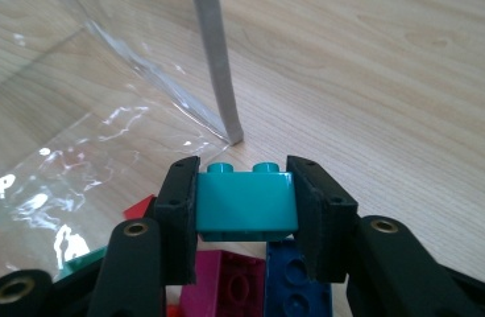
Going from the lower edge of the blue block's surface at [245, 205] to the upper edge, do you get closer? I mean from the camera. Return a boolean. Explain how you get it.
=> Normal (right, down, forward): [0.12, -0.42, -0.90]
Result: false
